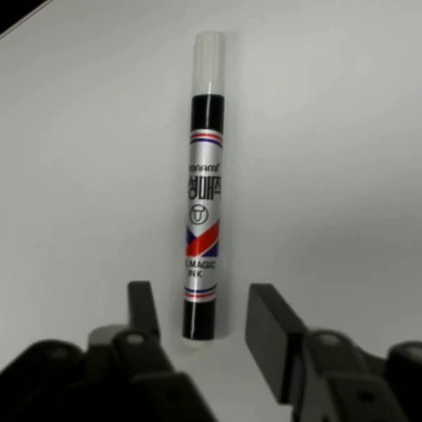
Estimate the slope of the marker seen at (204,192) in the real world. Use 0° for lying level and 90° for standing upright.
0°.

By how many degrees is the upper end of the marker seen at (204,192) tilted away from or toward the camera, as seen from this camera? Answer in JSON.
{"direction": "away", "degrees": 2}

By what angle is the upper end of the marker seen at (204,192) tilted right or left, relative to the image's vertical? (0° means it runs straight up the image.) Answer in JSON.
{"direction": "right", "degrees": 3}

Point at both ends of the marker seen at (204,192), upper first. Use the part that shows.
(212,32) and (197,340)

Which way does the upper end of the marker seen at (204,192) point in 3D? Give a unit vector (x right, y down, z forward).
x=0.04, y=-1.00, z=-0.01

